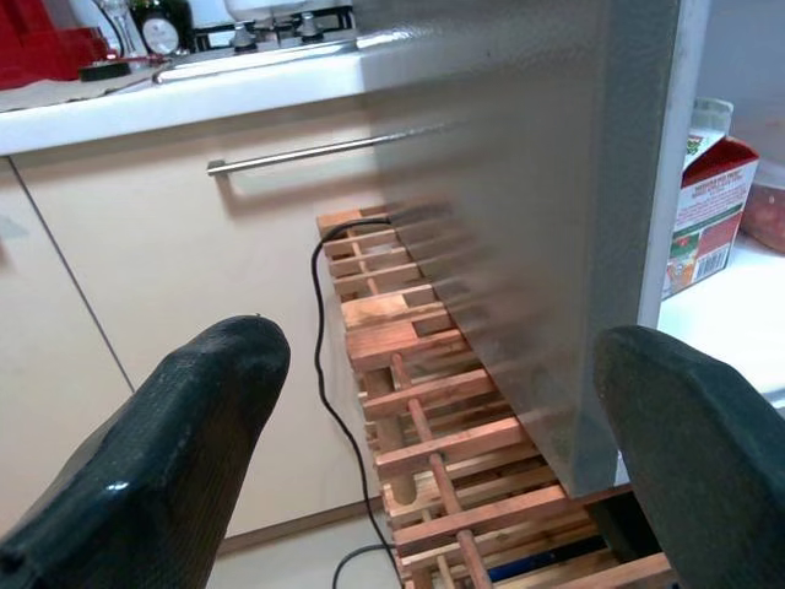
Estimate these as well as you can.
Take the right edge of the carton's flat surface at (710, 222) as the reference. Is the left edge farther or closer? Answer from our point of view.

Closer

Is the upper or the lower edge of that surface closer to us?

Upper

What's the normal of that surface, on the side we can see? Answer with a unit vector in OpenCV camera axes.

(0.44, 0.44, -0.78)

